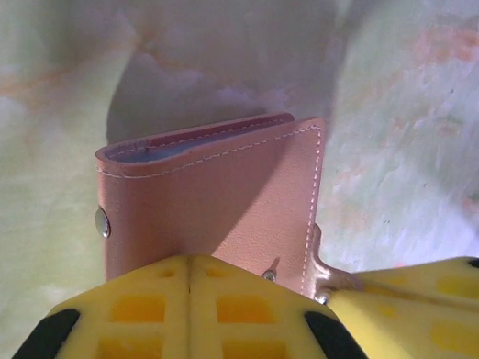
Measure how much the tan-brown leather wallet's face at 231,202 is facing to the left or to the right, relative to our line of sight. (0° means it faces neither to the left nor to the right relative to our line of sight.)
47° right

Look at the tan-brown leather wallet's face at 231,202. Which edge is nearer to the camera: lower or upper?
Upper

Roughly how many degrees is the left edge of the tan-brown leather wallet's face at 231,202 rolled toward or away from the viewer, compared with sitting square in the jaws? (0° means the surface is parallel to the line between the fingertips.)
38° toward

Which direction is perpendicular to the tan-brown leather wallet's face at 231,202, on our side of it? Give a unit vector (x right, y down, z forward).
(0.71, 0.28, -0.65)

